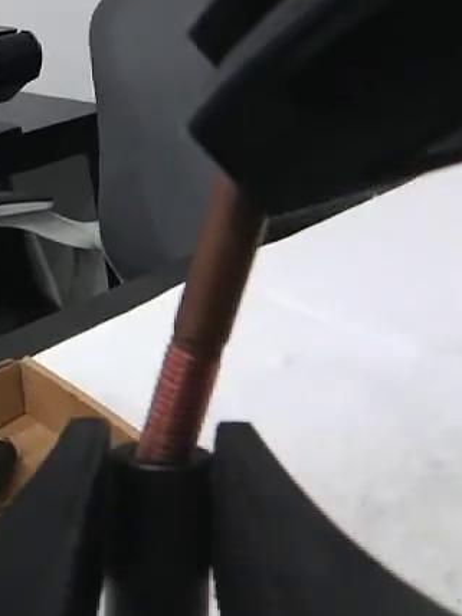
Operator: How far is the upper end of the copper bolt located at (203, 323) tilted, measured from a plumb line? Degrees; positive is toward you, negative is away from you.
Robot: -3
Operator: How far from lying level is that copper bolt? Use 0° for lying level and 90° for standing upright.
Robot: 67°.
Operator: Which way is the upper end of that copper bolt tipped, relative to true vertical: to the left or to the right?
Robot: To the right.
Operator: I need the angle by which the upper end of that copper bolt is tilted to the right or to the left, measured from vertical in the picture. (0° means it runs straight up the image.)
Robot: To the right by 17°.
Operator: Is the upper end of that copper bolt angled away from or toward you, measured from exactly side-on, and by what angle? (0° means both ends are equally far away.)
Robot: Toward me by 24°.
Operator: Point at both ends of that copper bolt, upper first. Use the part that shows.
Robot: (246, 182) and (159, 466)
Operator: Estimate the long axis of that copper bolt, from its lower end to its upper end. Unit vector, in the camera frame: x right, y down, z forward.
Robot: x=0.28, y=-0.89, z=-0.37
